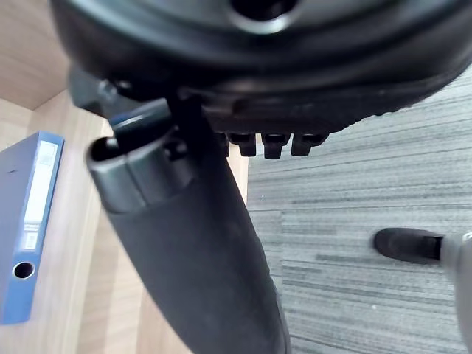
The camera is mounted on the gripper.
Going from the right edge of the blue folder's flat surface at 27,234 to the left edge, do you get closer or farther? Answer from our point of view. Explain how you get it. Normal (right, down, forward): x=0.81, y=-0.08, z=-0.59
Result: Closer
